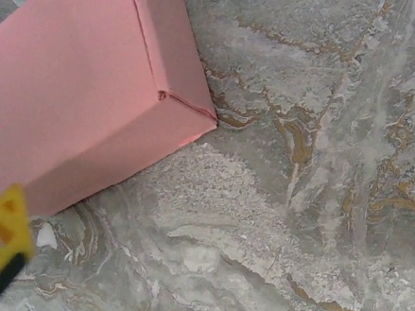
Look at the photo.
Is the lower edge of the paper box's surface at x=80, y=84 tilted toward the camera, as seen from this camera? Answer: Yes
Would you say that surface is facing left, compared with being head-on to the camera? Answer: Yes
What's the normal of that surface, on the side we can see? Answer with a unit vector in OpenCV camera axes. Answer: (-0.58, -0.19, -0.79)
